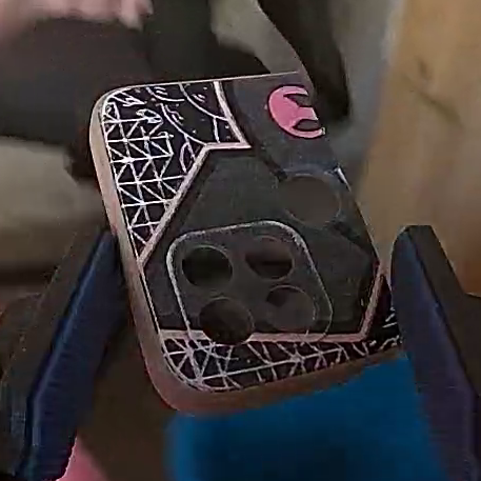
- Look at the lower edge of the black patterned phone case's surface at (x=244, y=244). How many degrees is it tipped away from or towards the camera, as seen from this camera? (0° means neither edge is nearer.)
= 24 degrees towards.
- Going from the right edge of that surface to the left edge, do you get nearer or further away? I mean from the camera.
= Nearer.
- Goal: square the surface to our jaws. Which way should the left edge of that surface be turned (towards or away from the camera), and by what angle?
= Turn it 9 degrees away from the camera.
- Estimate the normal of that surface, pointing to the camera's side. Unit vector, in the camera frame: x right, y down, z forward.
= (0.15, -0.40, -0.90)
